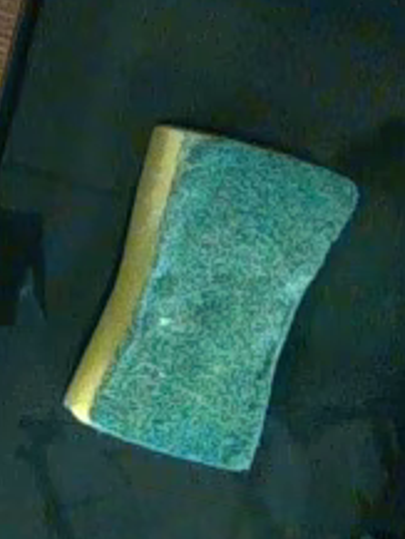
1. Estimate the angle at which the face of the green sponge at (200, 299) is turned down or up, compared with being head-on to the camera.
8 deg down
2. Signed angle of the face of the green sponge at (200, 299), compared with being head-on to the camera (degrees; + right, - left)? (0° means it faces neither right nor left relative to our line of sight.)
9
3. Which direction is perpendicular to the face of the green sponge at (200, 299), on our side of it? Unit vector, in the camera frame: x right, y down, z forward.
[0.16, 0.11, -0.98]
